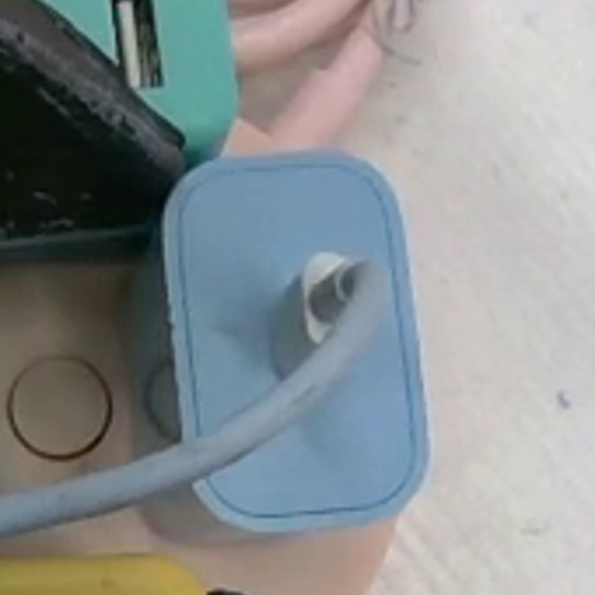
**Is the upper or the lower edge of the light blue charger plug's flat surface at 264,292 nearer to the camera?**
Lower.

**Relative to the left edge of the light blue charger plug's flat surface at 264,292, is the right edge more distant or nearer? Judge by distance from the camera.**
More distant.

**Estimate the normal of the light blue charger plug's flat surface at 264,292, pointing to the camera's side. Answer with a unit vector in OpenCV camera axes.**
[0.27, -0.22, -0.94]

